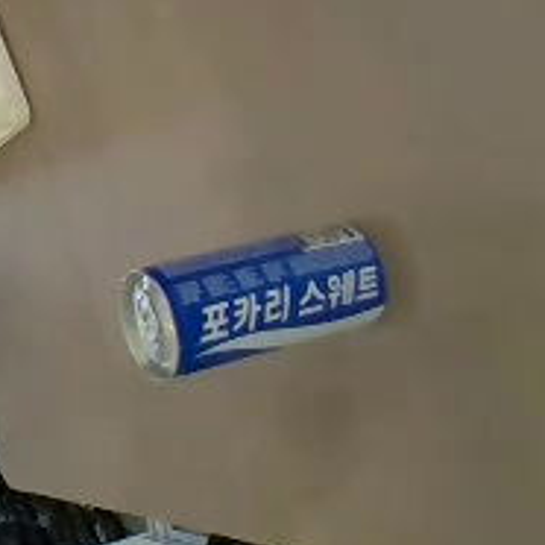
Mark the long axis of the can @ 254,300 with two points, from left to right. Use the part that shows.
125,336 and 383,267
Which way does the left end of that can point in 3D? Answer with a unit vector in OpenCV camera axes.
(-0.81, 0.22, -0.54)
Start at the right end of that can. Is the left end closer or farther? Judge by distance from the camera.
closer
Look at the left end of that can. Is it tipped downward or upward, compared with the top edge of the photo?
downward
